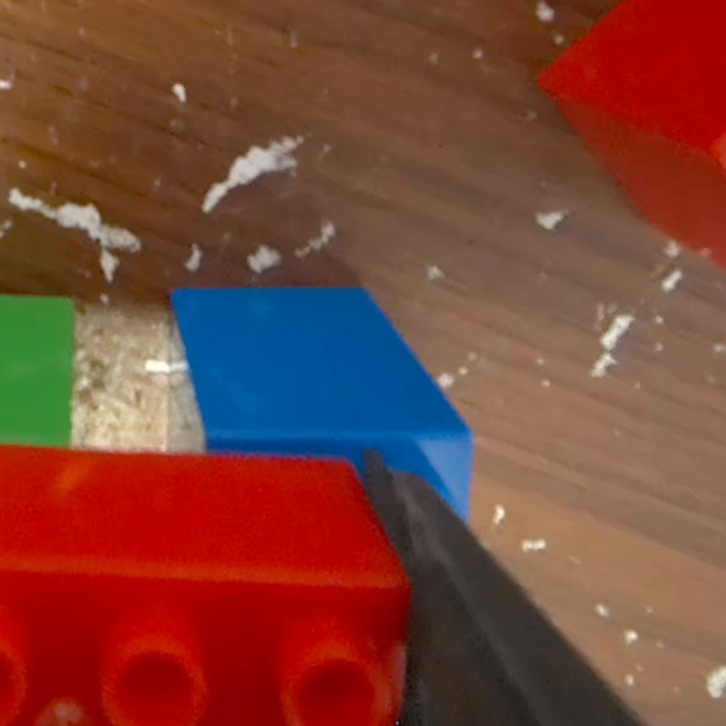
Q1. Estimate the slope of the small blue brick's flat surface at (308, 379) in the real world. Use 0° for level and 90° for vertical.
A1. 87°

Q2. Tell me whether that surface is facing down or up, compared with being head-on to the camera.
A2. up

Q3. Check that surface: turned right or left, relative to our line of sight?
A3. right

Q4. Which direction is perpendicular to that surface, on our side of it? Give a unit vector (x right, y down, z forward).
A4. [0.11, -0.87, -0.49]

